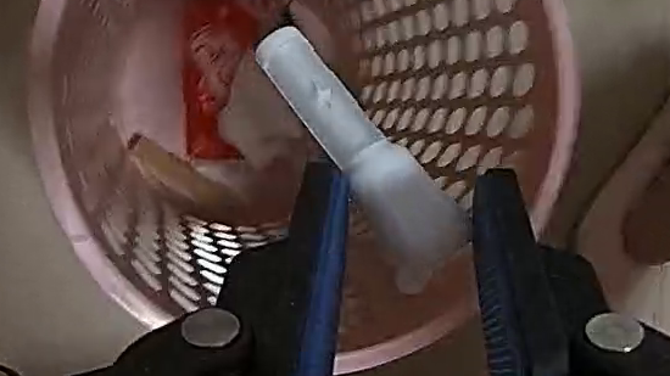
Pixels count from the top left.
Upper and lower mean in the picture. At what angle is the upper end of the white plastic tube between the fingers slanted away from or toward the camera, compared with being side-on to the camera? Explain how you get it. Ends: upper (272,31); lower (450,268)
Axis, lower to upper (right, down, forward): [-0.56, -0.79, 0.26]
Result: 17 degrees away
